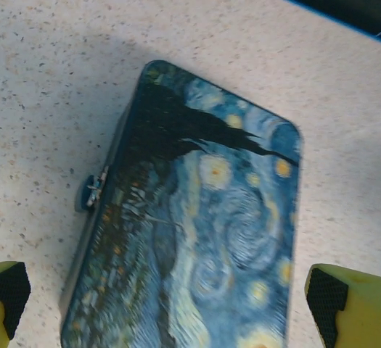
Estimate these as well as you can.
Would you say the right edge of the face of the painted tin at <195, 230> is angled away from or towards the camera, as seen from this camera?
Away from the camera

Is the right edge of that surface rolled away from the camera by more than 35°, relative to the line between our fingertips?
Nope

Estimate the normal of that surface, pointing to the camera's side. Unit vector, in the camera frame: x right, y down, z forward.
(0.45, -0.22, -0.87)

